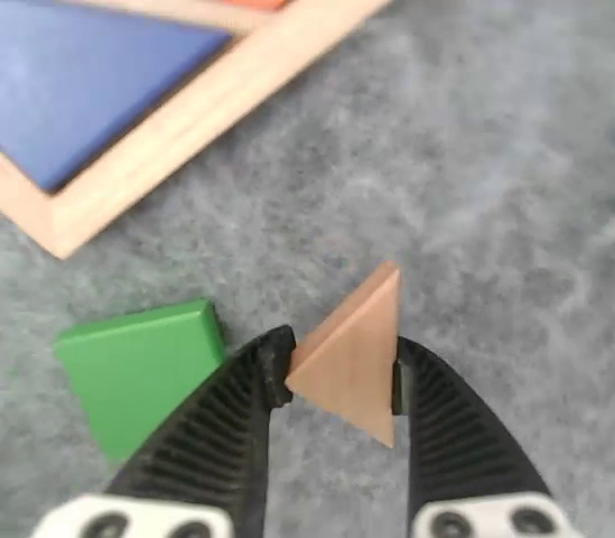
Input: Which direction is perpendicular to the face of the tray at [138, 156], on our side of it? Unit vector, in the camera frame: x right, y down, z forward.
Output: (-0.05, 0.31, -0.95)
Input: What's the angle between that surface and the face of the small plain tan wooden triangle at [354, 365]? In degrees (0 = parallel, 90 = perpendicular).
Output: 12°
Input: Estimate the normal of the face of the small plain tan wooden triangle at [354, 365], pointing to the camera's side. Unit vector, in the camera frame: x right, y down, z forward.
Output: (0.15, 0.36, -0.92)
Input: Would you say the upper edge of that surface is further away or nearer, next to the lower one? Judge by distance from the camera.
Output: nearer
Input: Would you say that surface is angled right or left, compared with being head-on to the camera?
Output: right
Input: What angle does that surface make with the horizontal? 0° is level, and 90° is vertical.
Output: 8°
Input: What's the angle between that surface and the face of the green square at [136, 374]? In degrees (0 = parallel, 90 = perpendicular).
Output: 7°
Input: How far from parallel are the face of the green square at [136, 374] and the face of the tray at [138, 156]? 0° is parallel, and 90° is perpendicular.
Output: 6°
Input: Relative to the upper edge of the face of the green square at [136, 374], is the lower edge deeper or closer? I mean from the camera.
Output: deeper
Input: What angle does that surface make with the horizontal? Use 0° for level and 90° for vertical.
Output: 2°
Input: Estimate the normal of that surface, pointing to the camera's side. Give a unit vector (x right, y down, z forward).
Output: (0.03, 0.37, -0.93)
